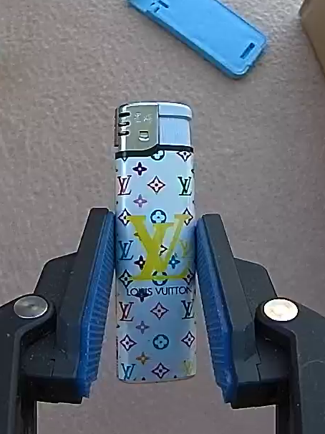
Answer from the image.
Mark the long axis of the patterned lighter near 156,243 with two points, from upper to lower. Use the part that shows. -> 154,102 and 158,382
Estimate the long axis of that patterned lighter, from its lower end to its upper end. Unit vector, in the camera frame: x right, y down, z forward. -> (-0.02, -1.00, 0.05)
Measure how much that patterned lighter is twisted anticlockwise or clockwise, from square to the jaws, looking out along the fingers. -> 1° anticlockwise
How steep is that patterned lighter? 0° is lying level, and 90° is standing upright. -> 8°
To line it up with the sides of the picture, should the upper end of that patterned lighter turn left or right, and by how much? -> turn it 1° right
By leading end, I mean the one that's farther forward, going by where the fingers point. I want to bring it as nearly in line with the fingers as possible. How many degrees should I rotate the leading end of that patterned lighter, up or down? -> turn it 57° down
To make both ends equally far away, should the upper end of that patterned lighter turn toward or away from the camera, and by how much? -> 0°
